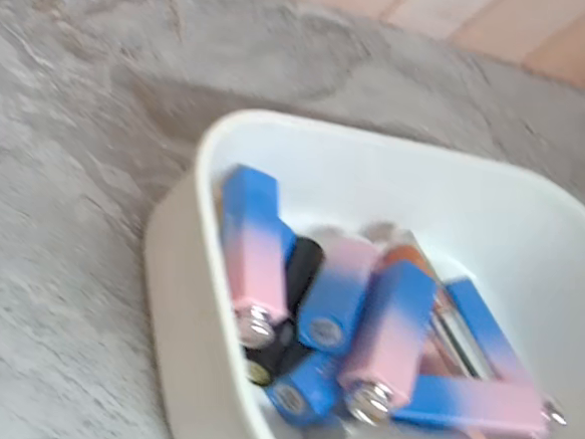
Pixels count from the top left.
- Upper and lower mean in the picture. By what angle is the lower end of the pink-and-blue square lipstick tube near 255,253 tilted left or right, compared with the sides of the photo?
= right by 5 deg
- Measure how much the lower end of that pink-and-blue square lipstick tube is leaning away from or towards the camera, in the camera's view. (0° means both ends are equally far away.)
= towards the camera by 32 deg
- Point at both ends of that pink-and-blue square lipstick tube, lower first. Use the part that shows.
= 263,344 and 247,165
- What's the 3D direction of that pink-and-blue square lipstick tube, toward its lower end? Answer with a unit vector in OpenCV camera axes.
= [0.08, 0.83, -0.55]
